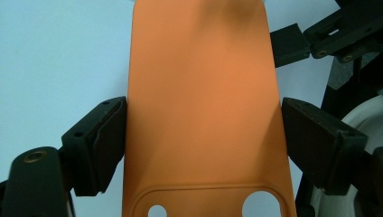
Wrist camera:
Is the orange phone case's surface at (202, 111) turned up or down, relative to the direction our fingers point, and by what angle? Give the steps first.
Normal (right, down, forward): (0.04, -0.24, -0.97)
Fingers: (0.00, -0.30, 0.95)
Result: Up by 31°.
